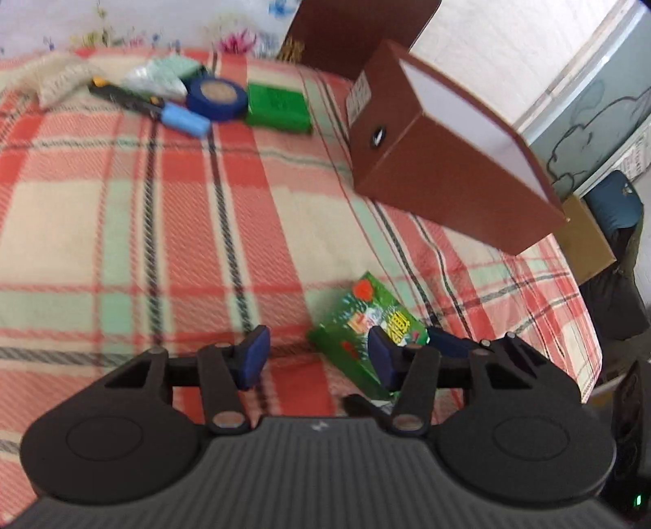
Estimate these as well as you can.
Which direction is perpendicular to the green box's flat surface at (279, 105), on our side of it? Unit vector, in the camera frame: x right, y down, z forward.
x=0.43, y=-0.44, z=-0.79

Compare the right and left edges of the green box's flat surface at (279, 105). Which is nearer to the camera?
the left edge

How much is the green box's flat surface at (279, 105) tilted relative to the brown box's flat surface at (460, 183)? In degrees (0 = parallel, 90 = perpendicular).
88°

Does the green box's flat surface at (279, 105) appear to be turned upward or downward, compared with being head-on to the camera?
up

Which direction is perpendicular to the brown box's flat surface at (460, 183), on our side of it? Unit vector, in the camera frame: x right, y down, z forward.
x=0.00, y=0.89, z=-0.46

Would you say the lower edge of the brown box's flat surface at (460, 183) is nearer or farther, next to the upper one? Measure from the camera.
farther

